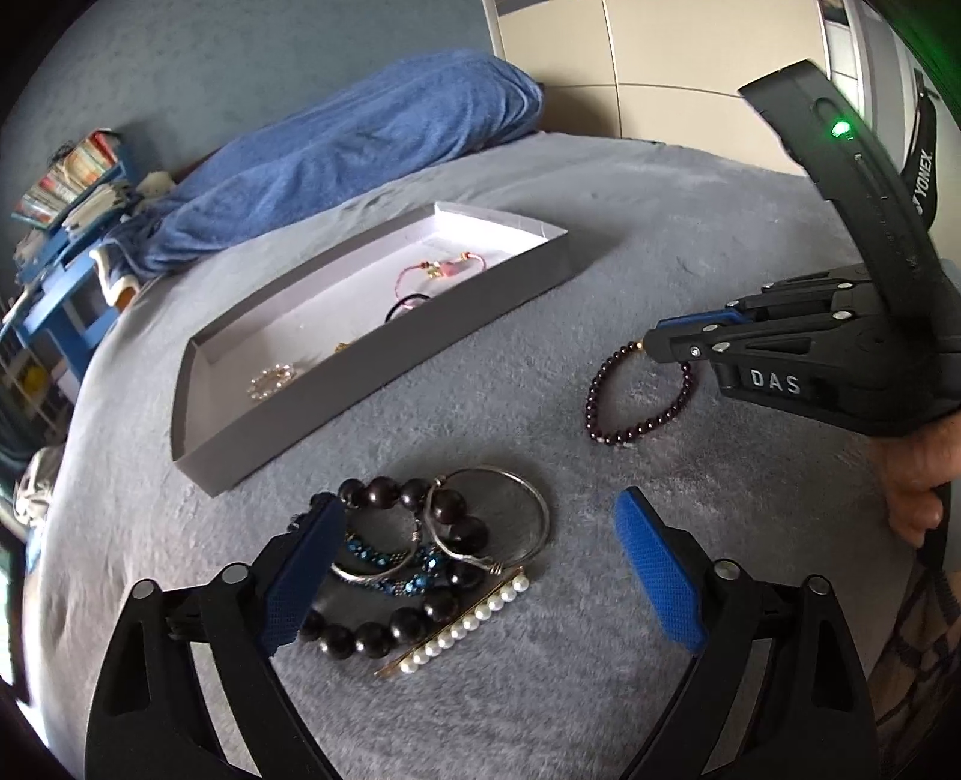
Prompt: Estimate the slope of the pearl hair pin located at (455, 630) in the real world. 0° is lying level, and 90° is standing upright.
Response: 2 degrees

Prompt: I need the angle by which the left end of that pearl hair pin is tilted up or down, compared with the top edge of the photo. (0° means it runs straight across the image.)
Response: down by 36 degrees

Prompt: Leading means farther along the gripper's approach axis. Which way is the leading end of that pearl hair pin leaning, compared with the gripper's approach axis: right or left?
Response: right

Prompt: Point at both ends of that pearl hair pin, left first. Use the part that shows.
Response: (379, 681) and (528, 573)

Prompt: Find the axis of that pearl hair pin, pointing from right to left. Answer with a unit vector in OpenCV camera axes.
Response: x=-0.77, y=0.56, z=-0.31

